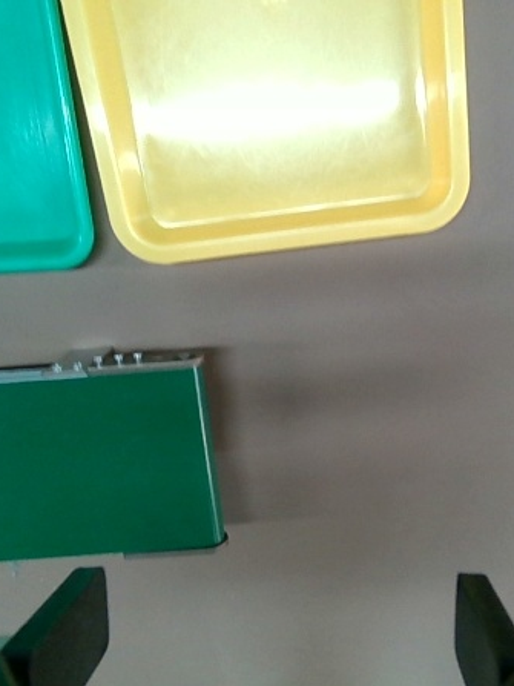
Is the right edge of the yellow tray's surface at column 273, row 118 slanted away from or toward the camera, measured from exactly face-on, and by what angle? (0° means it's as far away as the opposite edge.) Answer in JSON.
{"direction": "toward", "degrees": 3}
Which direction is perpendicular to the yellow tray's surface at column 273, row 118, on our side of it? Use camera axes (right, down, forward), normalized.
[-0.07, 0.26, -0.96]
